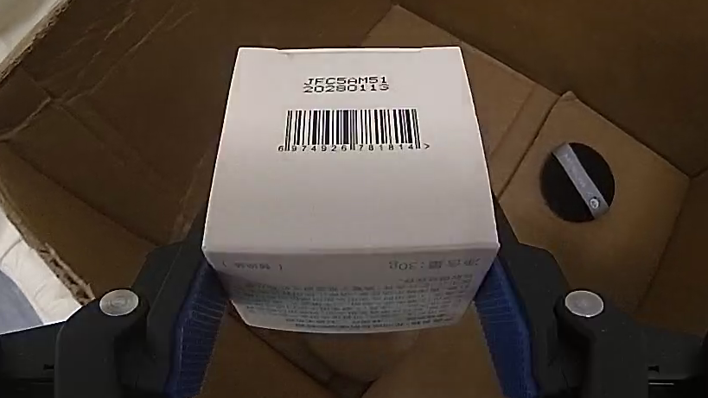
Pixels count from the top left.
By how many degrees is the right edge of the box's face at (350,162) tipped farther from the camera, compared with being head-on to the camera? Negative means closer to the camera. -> 0
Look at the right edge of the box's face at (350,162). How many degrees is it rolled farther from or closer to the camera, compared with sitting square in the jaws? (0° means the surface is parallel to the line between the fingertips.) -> 1° closer to the camera
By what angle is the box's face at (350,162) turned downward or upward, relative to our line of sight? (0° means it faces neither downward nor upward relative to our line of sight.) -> 32° upward
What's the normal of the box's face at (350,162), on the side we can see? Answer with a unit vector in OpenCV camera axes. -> x=0.00, y=-0.47, z=-0.88
